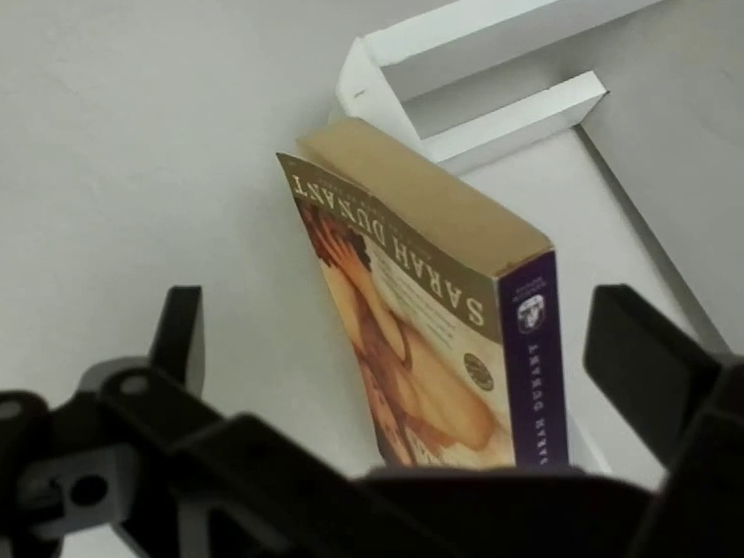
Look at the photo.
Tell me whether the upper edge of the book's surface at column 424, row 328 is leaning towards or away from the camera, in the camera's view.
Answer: Towards.
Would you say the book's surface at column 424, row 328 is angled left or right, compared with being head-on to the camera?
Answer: Left.
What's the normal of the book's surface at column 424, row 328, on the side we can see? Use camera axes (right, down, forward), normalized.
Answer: [-0.86, 0.40, -0.31]
